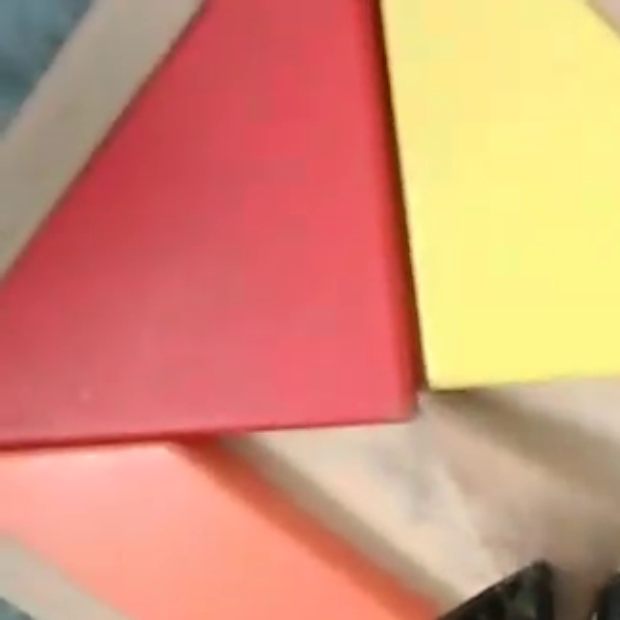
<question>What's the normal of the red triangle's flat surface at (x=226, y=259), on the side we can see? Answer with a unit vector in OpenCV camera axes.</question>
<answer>[-0.30, 0.09, -0.95]</answer>
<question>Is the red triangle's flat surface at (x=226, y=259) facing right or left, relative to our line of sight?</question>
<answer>left</answer>
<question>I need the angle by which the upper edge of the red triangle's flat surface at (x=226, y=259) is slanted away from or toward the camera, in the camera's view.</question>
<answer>toward the camera by 2 deg</answer>
